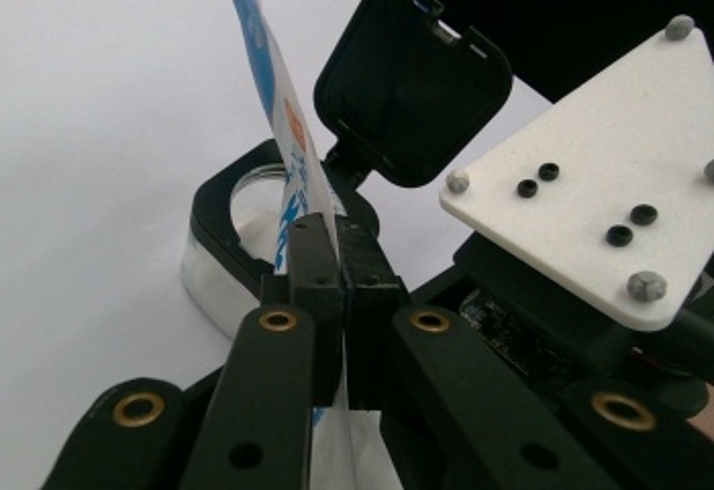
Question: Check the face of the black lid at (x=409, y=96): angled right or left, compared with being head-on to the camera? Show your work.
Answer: Normal (right, down, forward): (-0.44, 0.48, -0.76)
Result: left

